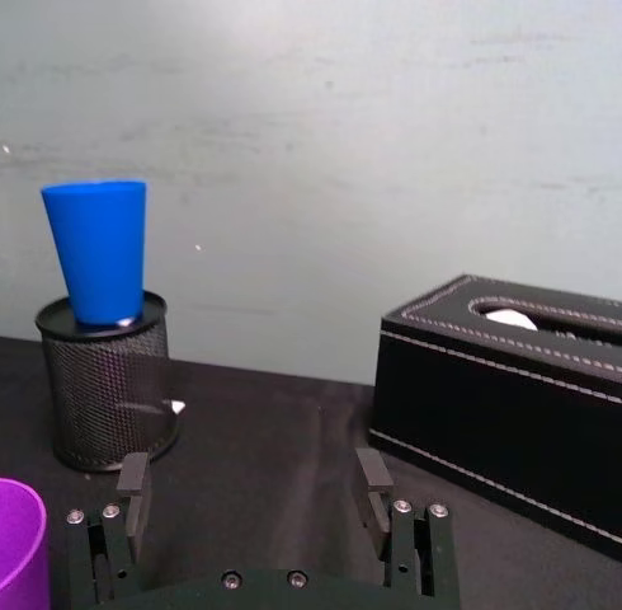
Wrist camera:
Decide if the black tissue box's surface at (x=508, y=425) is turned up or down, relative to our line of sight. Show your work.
Normal (right, down, forward): [-0.59, 0.31, -0.74]
Result: Down.
